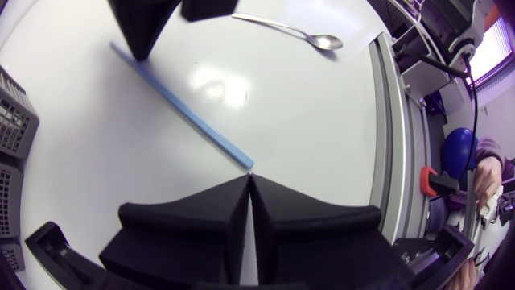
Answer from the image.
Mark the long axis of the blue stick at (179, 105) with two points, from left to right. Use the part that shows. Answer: (111, 42) and (252, 166)
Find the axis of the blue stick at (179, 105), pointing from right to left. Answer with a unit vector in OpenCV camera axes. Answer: [-0.78, -0.63, -0.07]
